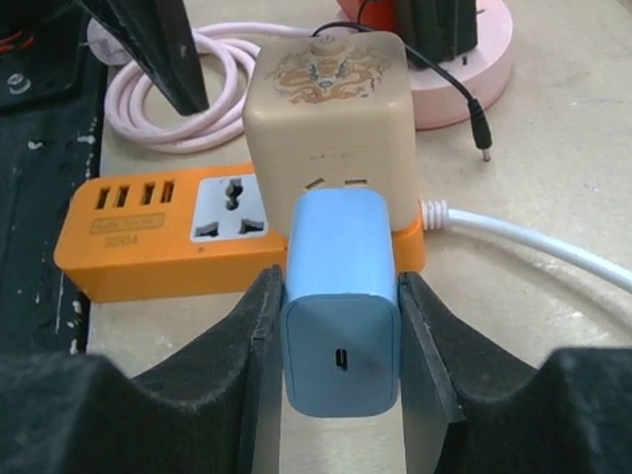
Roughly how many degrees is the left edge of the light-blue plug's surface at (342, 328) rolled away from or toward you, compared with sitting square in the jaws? 0 degrees
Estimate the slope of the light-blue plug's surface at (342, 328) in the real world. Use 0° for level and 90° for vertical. 69 degrees
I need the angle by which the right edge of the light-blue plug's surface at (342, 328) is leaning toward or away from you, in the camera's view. 1 degree toward
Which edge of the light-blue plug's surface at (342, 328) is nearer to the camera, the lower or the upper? upper
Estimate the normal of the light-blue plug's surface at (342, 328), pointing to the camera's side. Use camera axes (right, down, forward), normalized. (-0.06, 0.59, -0.81)
